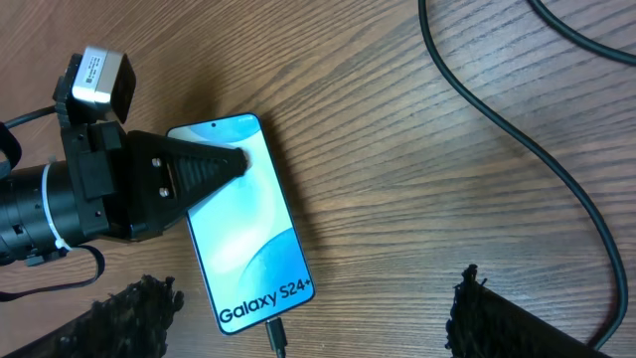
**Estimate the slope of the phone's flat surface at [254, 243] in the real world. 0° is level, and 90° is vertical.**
49 degrees

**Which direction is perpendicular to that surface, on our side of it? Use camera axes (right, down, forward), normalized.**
(0.28, -0.22, -0.93)

